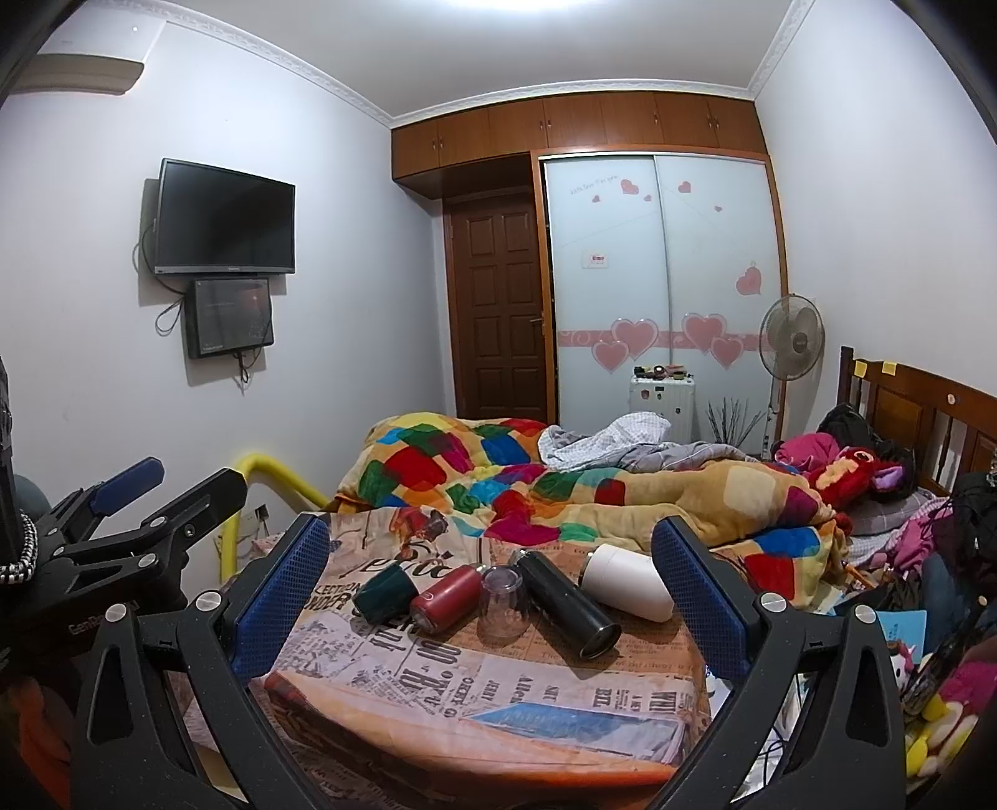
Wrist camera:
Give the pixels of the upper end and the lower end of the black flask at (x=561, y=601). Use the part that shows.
(x=516, y=549) and (x=607, y=652)
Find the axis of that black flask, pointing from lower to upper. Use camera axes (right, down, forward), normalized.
(-0.42, -0.25, 0.88)
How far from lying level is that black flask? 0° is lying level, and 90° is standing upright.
3°
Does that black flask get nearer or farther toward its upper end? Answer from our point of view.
farther
